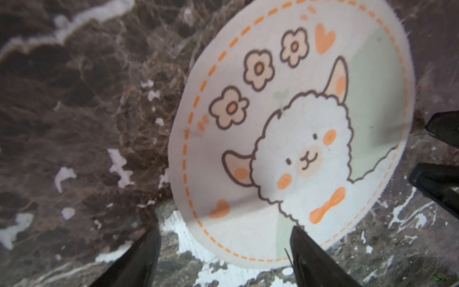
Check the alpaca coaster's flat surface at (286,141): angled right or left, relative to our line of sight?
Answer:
right
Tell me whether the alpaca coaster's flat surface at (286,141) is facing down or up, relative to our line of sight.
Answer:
down
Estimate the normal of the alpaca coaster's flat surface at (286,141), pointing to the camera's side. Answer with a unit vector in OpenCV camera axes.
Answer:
(0.27, 0.30, -0.92)
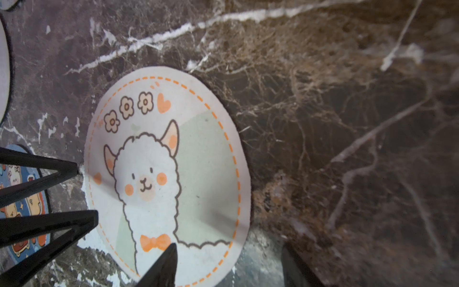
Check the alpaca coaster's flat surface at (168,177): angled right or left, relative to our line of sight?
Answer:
left
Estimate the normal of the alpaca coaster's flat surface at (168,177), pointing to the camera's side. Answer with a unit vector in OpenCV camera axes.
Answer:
(-0.36, 0.06, -0.93)
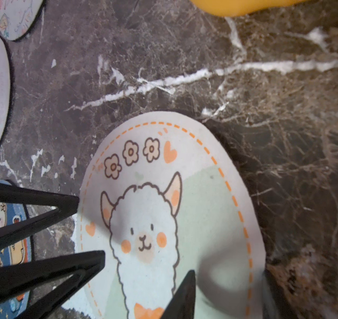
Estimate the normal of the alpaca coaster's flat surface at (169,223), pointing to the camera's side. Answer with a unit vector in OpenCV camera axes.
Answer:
(-0.67, -0.04, -0.74)
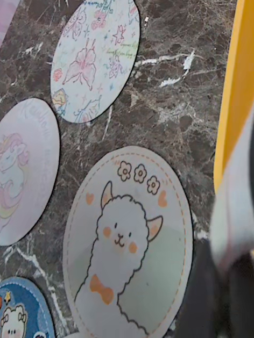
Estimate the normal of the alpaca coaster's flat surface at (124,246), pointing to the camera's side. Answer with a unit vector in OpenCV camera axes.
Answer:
(-0.68, -0.07, -0.73)
